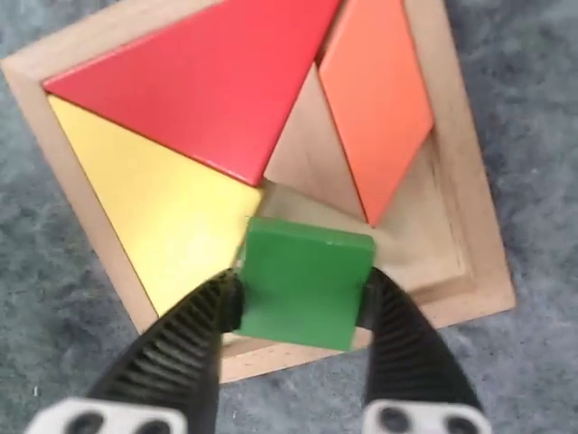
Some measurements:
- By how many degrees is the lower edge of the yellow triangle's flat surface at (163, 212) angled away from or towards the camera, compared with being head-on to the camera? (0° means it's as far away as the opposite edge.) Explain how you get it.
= Normal (right, down, forward): (-0.11, 0.31, -0.94)
Result: 19° away
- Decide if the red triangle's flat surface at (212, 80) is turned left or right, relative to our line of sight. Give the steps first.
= Normal (right, down, forward): (-0.12, 0.30, -0.94)
Result: left
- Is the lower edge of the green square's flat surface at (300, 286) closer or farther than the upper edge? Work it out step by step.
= Normal (right, down, forward): (-0.08, 0.26, -0.96)
Result: farther
